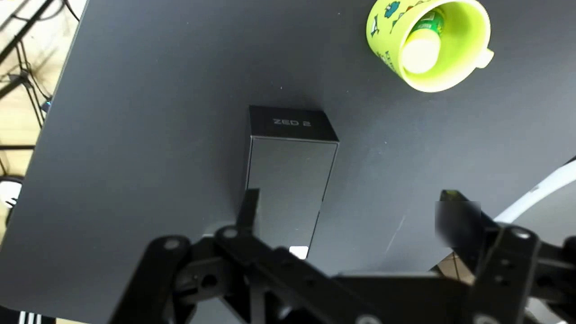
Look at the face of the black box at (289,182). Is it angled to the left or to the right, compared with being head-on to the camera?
Right.
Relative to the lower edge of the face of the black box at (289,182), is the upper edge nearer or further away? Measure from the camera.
Nearer.
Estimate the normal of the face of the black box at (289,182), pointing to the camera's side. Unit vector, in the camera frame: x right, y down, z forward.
x=0.13, y=0.58, z=-0.80
